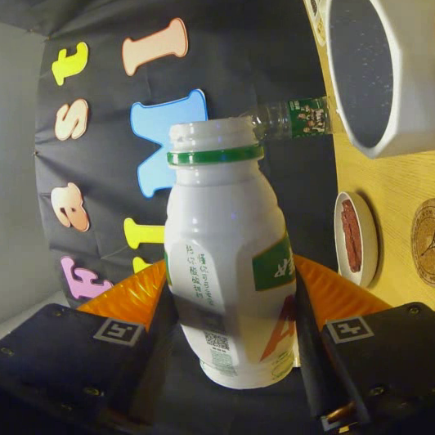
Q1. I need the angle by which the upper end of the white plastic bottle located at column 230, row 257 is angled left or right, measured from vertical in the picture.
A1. 12° left

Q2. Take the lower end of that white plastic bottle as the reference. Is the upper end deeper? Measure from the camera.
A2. no

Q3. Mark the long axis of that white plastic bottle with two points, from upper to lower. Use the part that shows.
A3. column 206, row 120 and column 261, row 387

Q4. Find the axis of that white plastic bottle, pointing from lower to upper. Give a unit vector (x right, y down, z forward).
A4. [-0.15, -0.97, -0.21]

